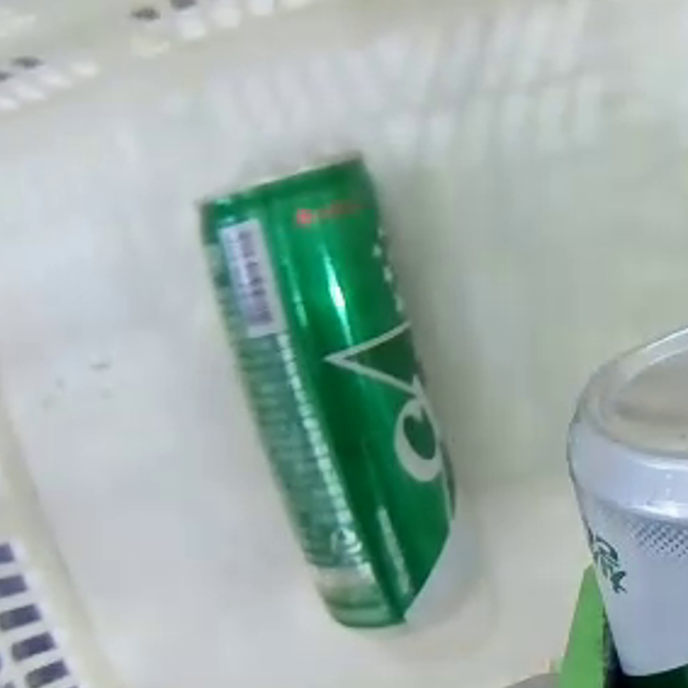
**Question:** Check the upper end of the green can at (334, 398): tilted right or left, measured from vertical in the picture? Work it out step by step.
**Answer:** Ends: upper (277, 172); lower (408, 620)
Result: Left

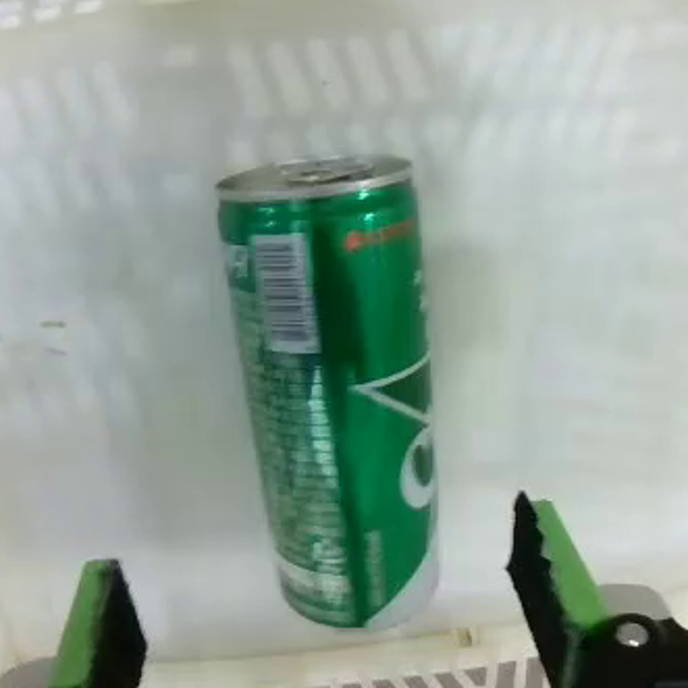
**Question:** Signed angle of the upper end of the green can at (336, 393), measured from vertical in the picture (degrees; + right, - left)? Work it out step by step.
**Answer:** Ends: upper (309, 160); lower (360, 627)
Result: -6

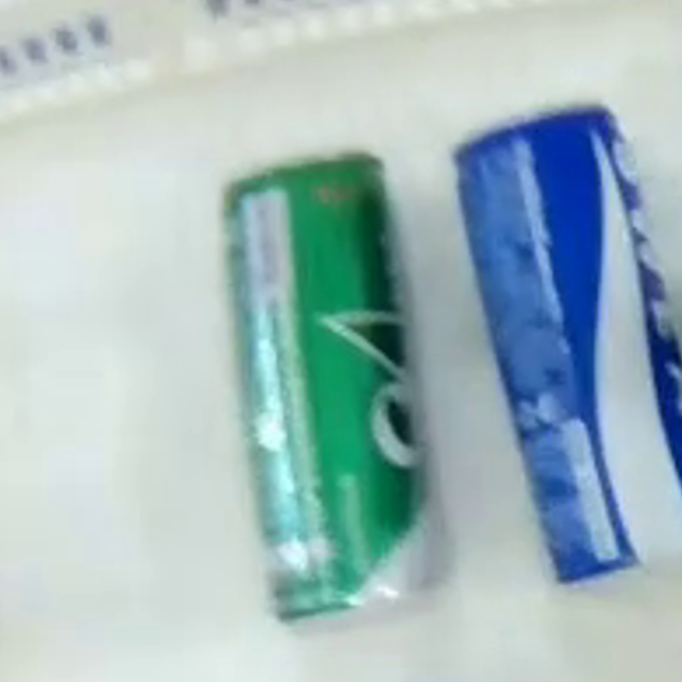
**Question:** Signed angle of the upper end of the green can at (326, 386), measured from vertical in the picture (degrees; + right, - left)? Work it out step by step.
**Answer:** Ends: upper (306, 160); lower (359, 611)
Result: -7

